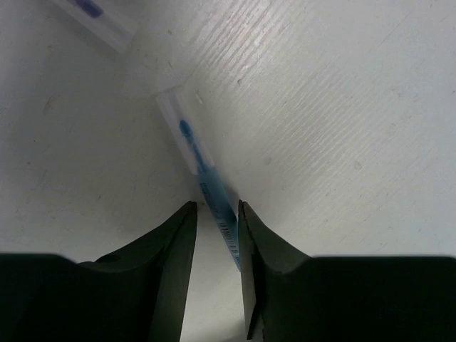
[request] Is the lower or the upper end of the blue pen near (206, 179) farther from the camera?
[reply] lower
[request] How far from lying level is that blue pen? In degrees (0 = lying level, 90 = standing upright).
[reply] 8°
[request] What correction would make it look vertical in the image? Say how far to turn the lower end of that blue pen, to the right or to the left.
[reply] turn it 25° left
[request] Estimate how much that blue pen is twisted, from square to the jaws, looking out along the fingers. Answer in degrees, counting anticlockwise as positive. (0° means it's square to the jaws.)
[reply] 24
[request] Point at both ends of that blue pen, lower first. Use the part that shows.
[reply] (246, 265) and (165, 91)
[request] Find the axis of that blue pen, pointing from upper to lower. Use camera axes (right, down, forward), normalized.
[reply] x=0.36, y=0.85, z=0.39
